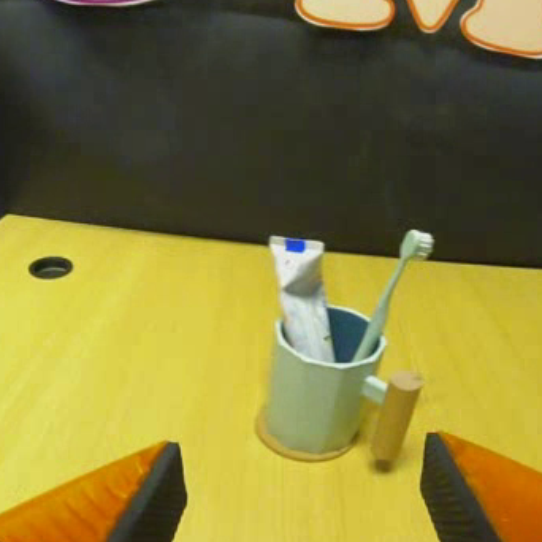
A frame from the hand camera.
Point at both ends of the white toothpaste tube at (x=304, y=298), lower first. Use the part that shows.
(x=311, y=363) and (x=297, y=234)
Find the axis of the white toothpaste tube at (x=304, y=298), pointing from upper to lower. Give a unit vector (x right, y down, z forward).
(0.11, 0.96, 0.26)
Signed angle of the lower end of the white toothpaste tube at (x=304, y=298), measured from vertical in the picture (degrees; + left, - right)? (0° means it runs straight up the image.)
-6
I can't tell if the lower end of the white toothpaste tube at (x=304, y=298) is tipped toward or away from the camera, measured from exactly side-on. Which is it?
away from the camera
